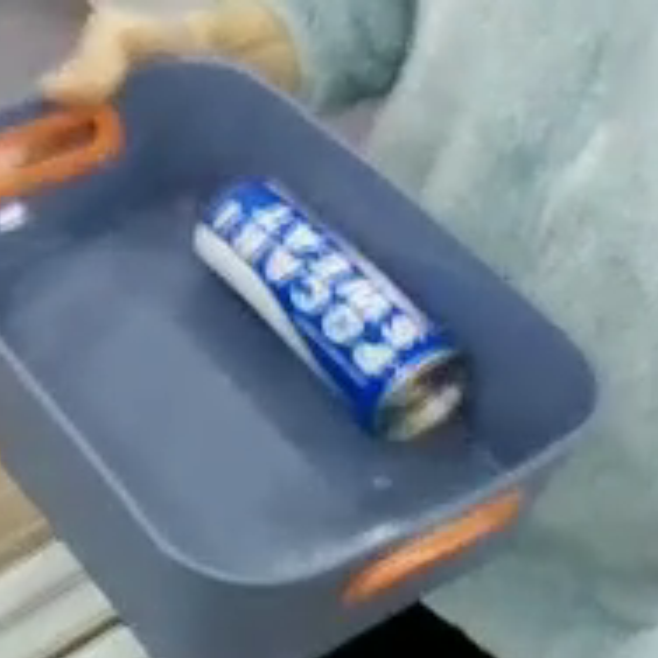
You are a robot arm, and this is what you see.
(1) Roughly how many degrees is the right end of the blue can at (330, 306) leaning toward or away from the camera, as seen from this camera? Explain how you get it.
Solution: Ends: right (444, 419); left (212, 197)
Axis, left to right (right, down, forward): (0.62, 0.63, -0.47)
Result: 29° toward.
